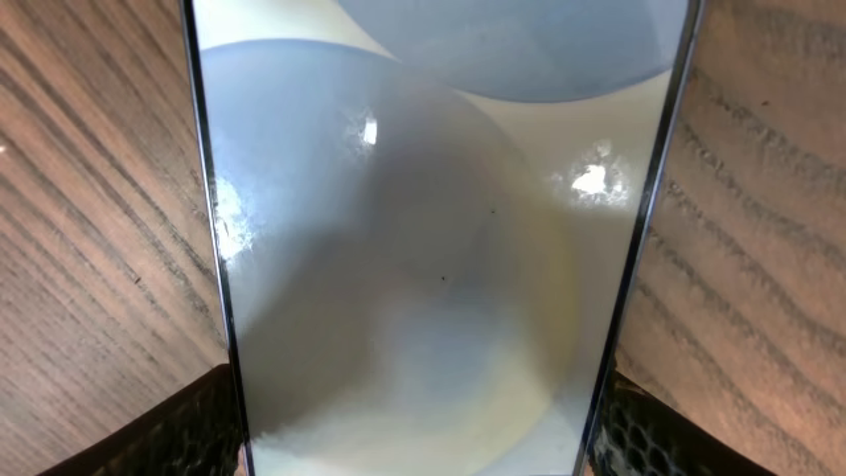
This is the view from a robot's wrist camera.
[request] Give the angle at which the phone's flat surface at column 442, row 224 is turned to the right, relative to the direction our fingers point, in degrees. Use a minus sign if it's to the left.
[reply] -3
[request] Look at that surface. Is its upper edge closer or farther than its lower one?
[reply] closer
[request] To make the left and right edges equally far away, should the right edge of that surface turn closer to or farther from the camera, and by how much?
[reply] turn it farther from the camera by 1 degree
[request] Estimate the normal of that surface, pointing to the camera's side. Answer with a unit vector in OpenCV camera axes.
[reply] [-0.05, 0.35, -0.94]
